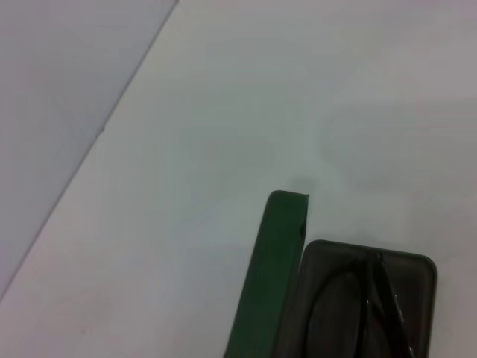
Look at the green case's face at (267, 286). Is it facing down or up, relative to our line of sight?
up
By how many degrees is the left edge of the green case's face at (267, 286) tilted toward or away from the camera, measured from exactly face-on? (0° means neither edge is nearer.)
6° away
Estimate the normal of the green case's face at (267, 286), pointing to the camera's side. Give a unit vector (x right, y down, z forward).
[-0.15, -0.46, -0.88]
